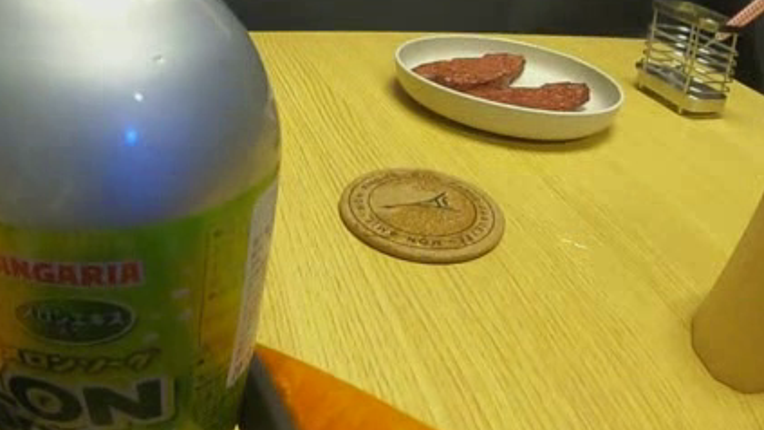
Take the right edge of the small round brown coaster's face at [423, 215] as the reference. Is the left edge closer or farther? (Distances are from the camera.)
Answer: closer
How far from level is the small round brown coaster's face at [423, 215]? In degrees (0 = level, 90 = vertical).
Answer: 1°
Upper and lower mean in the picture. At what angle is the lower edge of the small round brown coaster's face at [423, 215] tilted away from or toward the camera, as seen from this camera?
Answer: toward by 55°
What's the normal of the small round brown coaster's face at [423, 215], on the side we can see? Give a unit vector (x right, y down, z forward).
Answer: [0.15, -0.81, -0.57]
